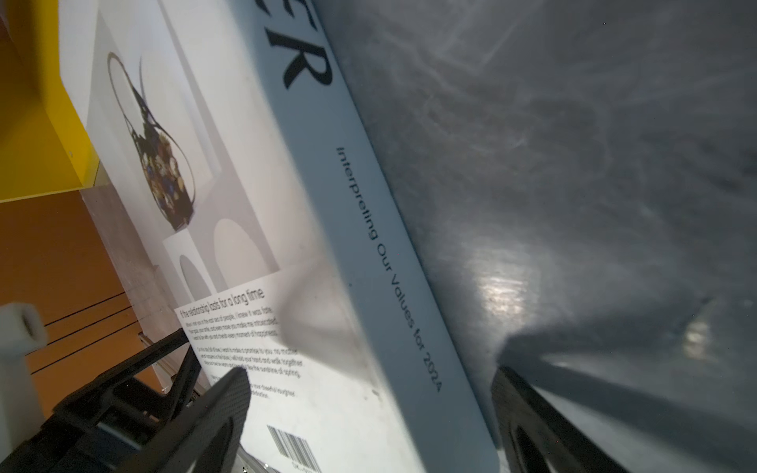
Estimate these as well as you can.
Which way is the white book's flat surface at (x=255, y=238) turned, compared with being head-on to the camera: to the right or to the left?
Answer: left
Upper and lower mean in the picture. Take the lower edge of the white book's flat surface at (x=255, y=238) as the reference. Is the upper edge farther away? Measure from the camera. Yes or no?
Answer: no
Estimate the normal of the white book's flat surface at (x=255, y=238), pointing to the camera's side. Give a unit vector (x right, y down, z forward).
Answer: [-0.53, 0.33, -0.78]
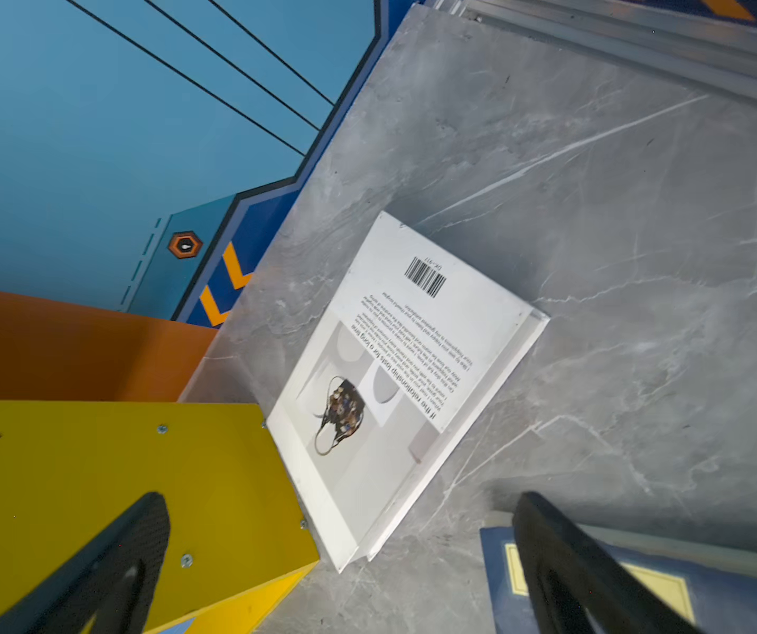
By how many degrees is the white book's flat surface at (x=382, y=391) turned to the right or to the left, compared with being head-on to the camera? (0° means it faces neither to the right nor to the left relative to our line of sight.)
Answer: left by 37°
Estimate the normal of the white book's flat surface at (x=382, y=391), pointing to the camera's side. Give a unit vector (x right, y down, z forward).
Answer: [-0.62, -0.17, -0.77]
